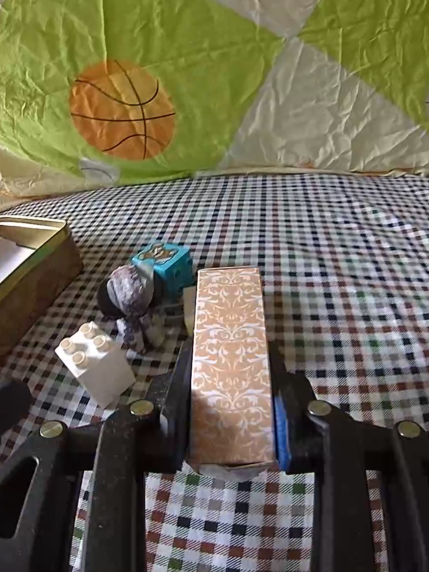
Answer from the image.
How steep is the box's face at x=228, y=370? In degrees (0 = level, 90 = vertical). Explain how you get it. Normal (right, down, forward): (-0.13, -0.65, -0.75)
Up: (-0.10, -0.75, -0.65)
Result: 8°
